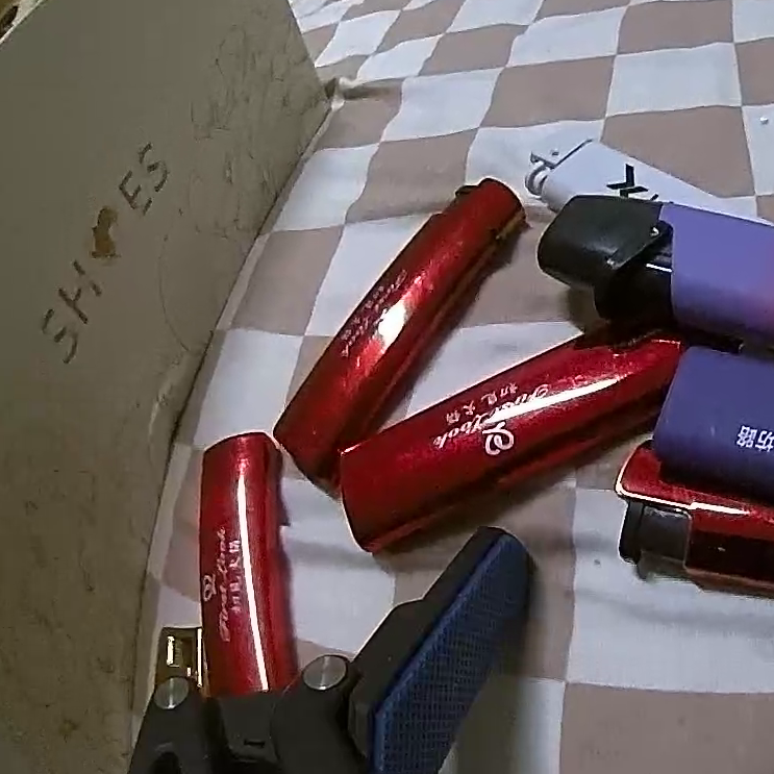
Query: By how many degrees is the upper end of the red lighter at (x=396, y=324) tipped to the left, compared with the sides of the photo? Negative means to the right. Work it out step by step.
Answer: Ends: upper (x=509, y=190); lower (x=296, y=466)
Result: -38
